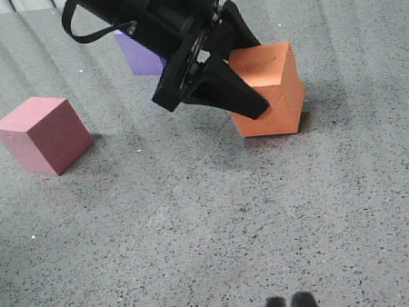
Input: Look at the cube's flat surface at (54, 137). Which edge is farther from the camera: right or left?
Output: right
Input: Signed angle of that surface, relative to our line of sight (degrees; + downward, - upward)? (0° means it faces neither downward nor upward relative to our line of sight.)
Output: 6
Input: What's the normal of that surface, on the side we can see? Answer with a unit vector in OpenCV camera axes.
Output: (0.76, 0.11, -0.63)
